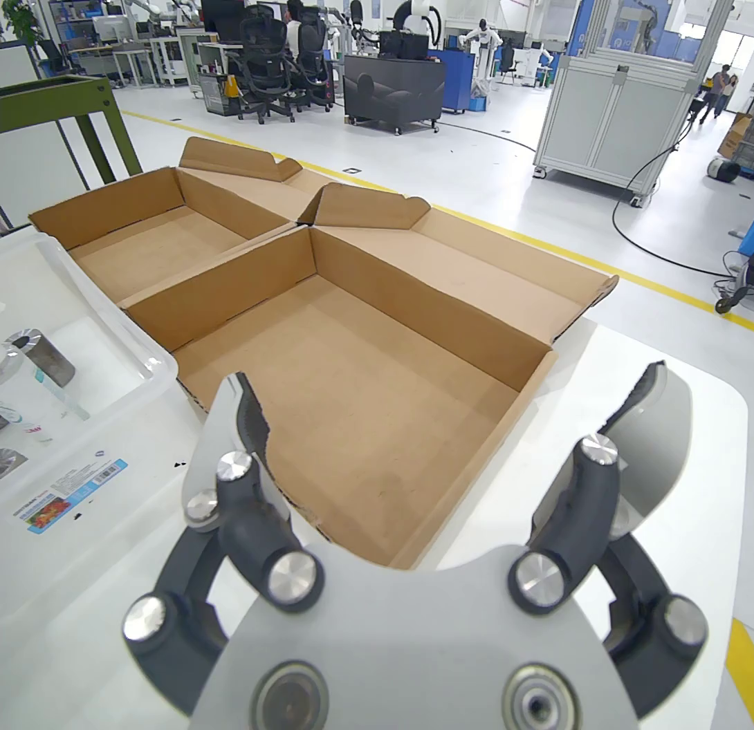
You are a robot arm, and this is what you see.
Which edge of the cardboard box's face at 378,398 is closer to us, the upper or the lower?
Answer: The lower edge.
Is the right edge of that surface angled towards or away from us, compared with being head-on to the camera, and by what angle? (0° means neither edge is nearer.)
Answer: 3° towards us.
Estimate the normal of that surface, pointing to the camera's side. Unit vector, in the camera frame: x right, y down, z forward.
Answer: [-0.05, -0.66, -0.75]
